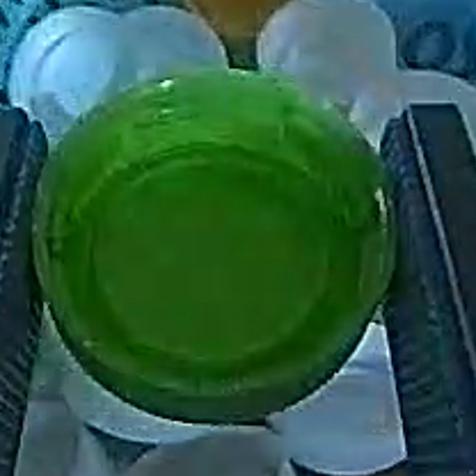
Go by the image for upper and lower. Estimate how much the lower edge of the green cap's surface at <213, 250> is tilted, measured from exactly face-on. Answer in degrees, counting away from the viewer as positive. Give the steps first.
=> Normal (right, down, forward): [0.02, 0.03, -1.00]
Result: 2
